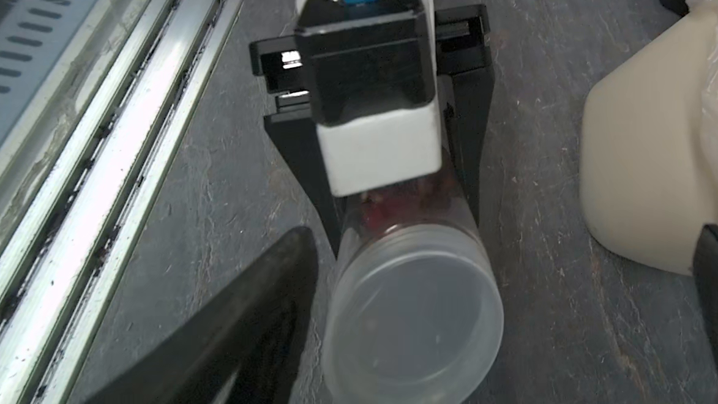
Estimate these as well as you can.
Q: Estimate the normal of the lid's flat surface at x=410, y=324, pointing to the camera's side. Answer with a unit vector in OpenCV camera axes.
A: x=0.08, y=0.50, z=-0.86
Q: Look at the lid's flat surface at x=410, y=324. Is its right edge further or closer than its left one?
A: Further
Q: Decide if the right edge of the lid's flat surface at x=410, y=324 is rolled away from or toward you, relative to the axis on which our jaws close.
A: Away from me
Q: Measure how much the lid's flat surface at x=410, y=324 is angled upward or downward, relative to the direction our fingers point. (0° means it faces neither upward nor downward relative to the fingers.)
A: Upward by 16°
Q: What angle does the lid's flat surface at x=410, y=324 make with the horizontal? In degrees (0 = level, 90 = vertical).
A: 38°
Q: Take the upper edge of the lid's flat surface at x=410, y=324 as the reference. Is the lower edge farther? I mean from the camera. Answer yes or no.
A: Yes
